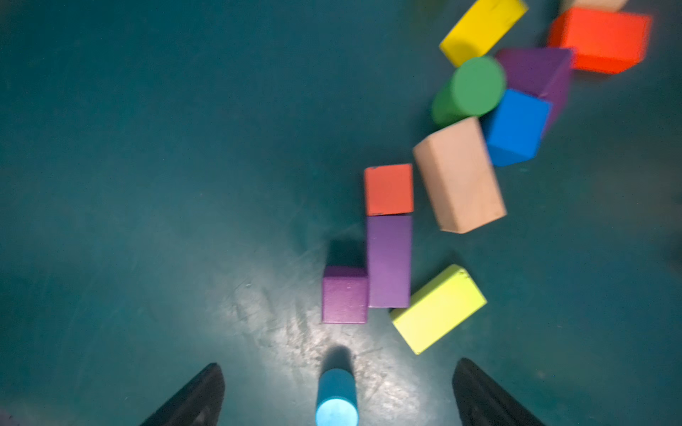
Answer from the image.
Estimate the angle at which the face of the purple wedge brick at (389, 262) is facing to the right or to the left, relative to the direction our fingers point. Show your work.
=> Normal (right, down, forward): [-0.01, 0.03, -1.00]
Fingers: [-0.02, -0.39, 0.92]
Result: 2 deg left
